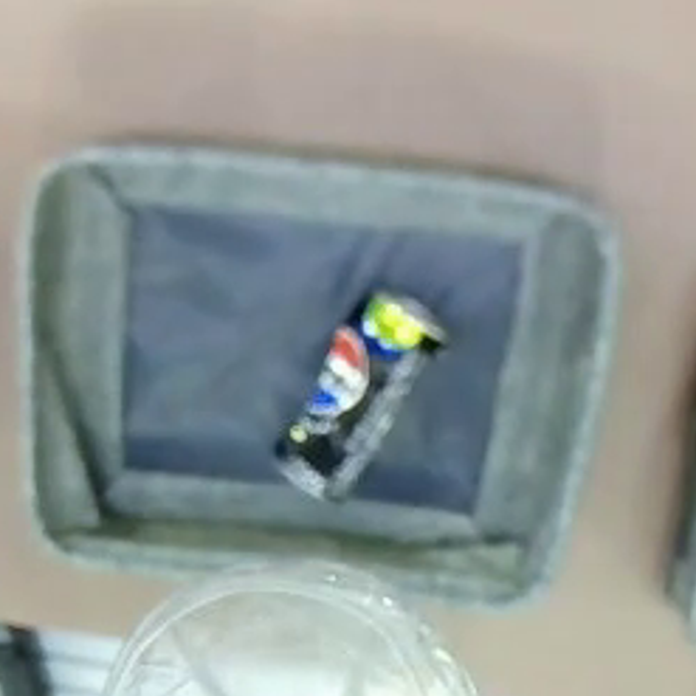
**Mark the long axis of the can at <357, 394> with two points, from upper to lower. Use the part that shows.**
<413, 299> and <302, 488>

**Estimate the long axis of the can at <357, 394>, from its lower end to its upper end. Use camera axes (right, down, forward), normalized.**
(0.48, -0.85, -0.22)

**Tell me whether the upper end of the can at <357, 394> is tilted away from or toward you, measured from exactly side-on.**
Toward me

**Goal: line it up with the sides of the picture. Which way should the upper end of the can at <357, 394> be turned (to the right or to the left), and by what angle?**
Turn it 30° to the left

